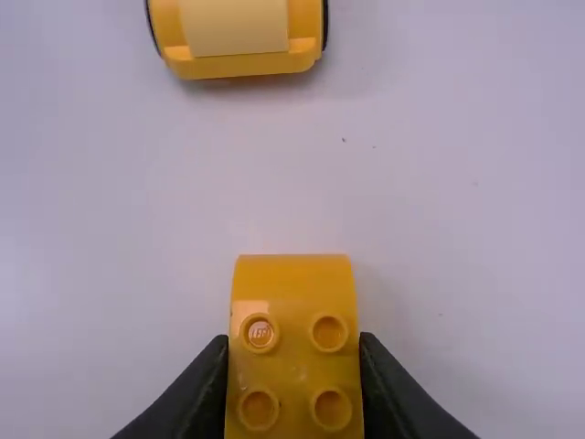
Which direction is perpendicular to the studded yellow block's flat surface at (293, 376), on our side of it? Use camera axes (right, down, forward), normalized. (0.01, -0.33, -0.94)
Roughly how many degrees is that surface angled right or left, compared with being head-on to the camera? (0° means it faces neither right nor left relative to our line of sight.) Right by 1 deg
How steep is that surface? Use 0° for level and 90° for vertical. 2 deg
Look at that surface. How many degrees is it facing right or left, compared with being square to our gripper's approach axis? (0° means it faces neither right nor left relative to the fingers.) Right by 2 deg
